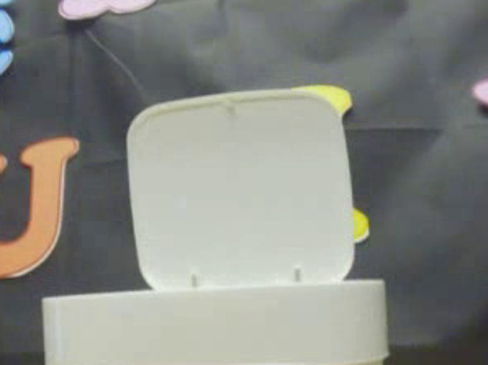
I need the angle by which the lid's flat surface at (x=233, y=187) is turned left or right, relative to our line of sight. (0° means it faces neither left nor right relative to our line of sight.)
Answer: 10 deg left
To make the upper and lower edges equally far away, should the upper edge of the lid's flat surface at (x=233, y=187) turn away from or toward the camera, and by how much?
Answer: turn it 3 deg toward the camera
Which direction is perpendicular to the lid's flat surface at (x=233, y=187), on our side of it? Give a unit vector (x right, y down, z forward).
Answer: x=-0.16, y=-0.07, z=-0.99
